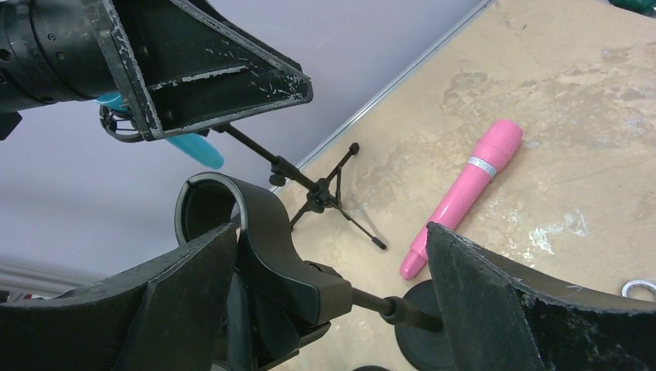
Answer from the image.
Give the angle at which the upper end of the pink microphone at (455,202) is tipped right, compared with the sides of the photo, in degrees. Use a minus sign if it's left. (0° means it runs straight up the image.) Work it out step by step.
Ends: upper (515,124); lower (399,274)
Result: 38

